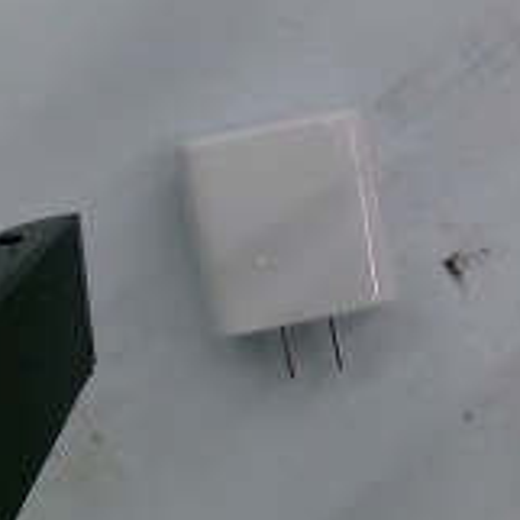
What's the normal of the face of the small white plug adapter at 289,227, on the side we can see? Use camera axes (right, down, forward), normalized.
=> [-0.03, 0.07, -1.00]
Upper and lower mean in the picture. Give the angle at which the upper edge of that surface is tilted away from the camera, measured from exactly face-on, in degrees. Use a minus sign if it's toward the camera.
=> -1
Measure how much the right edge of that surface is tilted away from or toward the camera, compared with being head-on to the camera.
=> 0°
